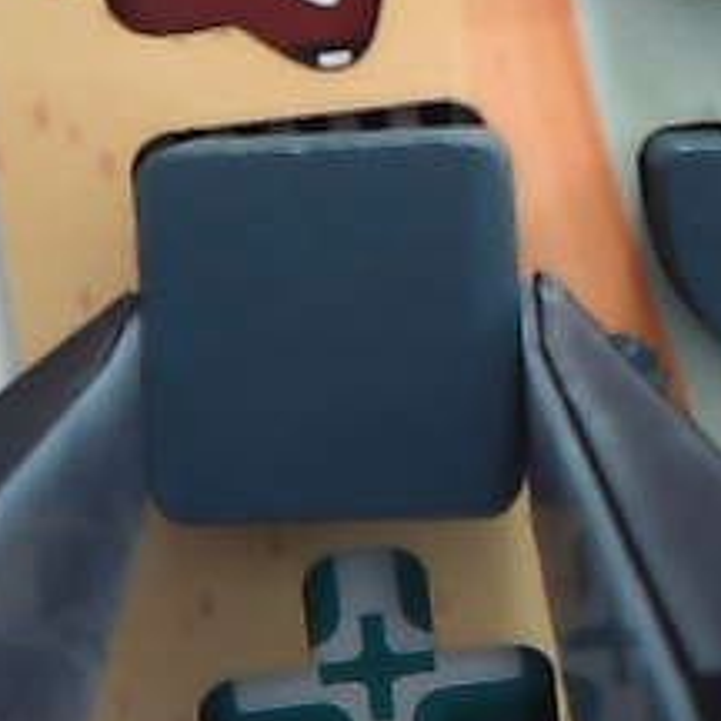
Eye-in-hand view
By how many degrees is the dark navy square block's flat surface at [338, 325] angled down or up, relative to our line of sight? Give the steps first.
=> Normal (right, down, forward): (-0.11, 0.23, -0.97)
Result: Down by 12 deg.
